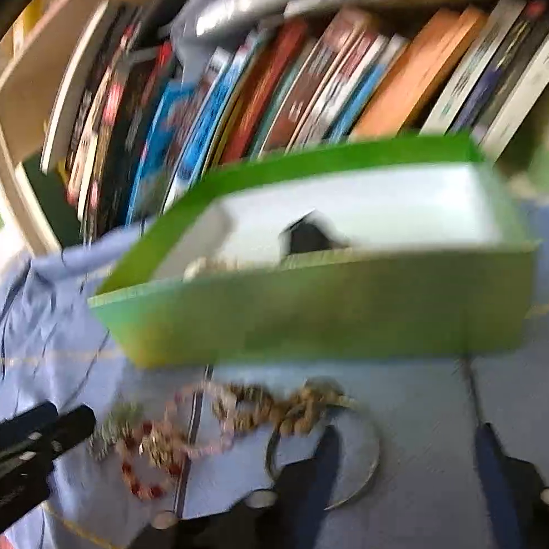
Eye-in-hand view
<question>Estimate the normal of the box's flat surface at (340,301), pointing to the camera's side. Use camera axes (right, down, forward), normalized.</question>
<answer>x=-0.26, y=0.63, z=-0.73</answer>
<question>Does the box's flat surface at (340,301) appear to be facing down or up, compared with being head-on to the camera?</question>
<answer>down</answer>
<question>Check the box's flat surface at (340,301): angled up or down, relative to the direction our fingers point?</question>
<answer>down</answer>
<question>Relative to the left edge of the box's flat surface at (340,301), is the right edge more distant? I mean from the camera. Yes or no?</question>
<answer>no</answer>
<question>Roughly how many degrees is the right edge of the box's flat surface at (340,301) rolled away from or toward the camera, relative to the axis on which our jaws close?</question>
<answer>away from the camera by 1°</answer>
